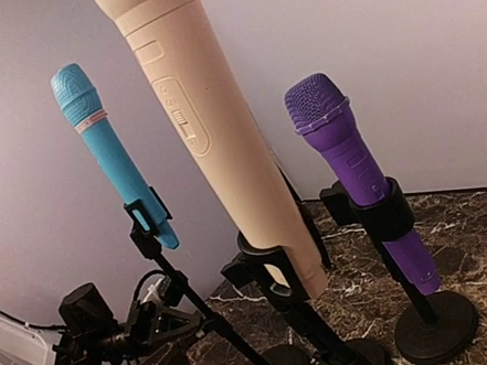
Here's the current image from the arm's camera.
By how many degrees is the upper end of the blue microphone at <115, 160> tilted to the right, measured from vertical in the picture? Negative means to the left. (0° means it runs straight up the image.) -34
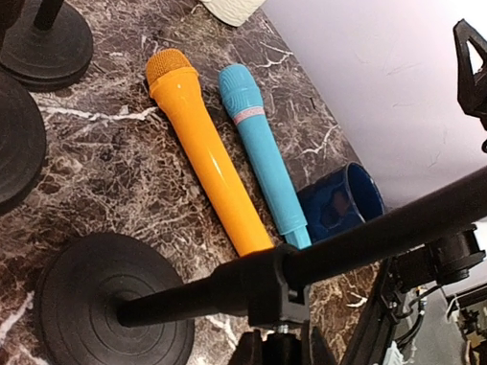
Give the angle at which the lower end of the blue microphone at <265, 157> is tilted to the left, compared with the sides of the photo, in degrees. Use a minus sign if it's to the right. -21
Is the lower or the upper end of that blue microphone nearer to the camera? the lower end
